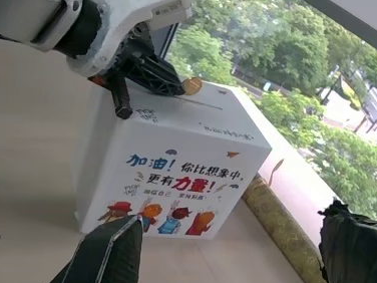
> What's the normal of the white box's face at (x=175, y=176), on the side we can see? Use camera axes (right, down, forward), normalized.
x=0.32, y=0.49, z=-0.81
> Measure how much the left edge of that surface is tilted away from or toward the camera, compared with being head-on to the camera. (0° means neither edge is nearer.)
toward by 21°
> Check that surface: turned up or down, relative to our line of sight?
down
